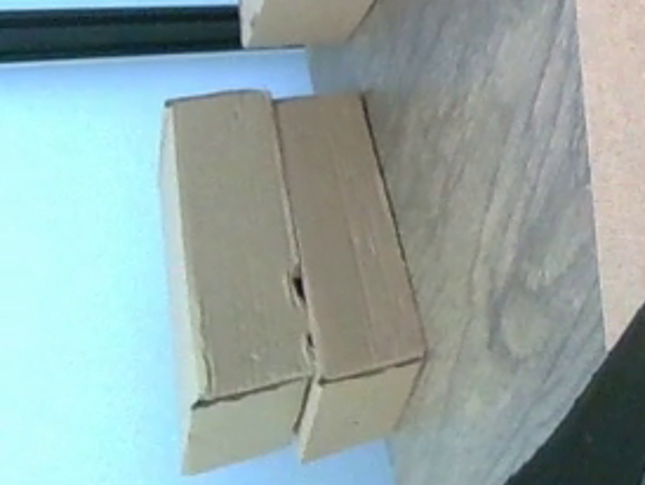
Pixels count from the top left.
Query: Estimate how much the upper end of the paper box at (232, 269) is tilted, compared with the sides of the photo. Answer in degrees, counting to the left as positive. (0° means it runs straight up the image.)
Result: 4
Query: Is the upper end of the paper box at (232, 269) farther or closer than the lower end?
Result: Farther.
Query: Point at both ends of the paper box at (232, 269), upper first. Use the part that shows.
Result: (221, 93) and (245, 459)
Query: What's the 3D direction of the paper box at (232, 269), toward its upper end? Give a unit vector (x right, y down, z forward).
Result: (-0.15, -0.88, 0.45)
